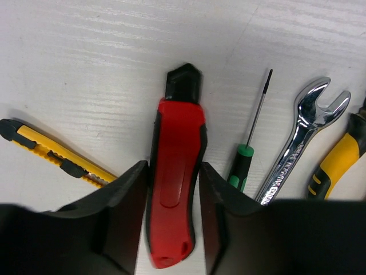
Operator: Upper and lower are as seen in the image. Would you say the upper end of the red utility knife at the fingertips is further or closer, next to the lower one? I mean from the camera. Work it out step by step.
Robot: Ends: upper column 186, row 63; lower column 163, row 268
Axis, lower to upper (right, down, forward): (0.11, -0.93, -0.36)
Result: closer
